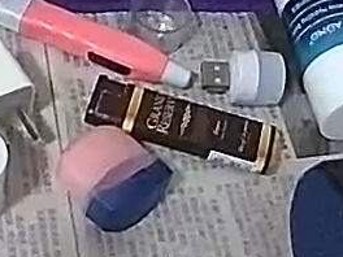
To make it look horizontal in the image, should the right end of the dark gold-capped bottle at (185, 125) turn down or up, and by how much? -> Turn it up by 16°
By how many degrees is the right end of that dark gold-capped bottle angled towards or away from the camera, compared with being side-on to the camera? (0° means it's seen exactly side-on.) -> Away from the camera by 5°
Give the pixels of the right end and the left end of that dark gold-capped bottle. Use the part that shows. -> (282, 152) and (88, 96)
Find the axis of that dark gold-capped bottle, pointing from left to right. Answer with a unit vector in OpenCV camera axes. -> x=0.95, y=0.29, z=0.07
